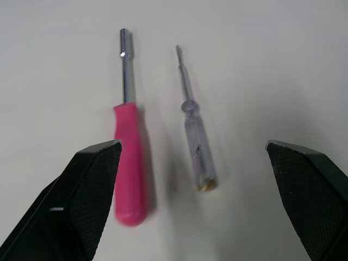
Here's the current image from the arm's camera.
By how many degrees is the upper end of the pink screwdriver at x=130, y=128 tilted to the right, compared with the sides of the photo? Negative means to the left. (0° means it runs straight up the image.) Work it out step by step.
Ends: upper x=124, y=29; lower x=136, y=225
Result: -4
